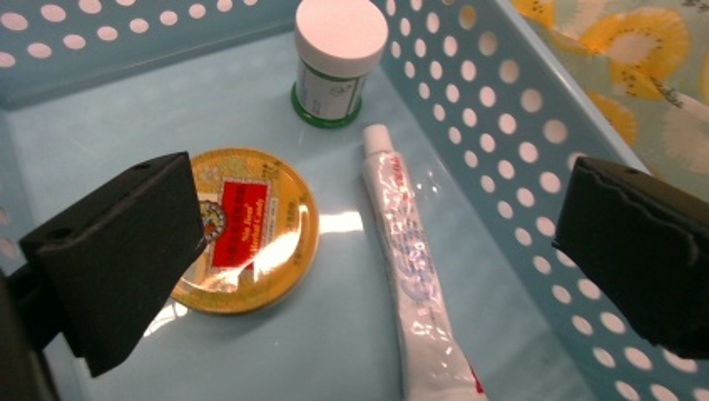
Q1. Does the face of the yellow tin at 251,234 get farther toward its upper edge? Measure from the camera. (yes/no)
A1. yes

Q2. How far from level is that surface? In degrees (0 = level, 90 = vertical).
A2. 2°

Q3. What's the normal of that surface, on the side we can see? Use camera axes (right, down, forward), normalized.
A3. (0.16, -0.33, -0.93)

